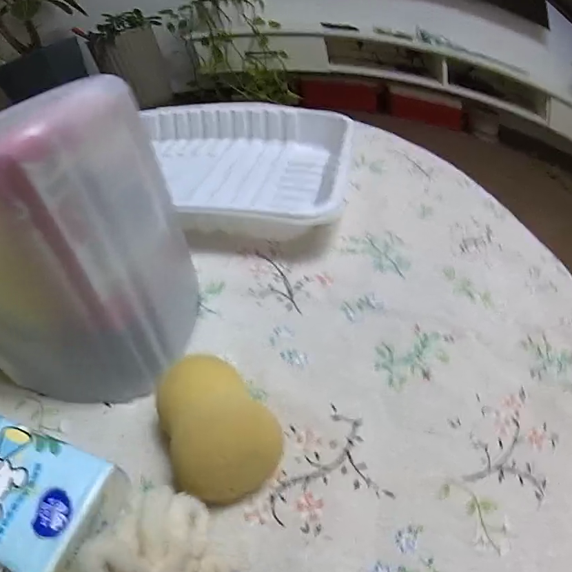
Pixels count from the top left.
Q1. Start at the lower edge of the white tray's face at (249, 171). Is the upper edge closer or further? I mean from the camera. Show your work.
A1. Normal (right, down, forward): [-0.01, -0.75, -0.66]
Result: Further.

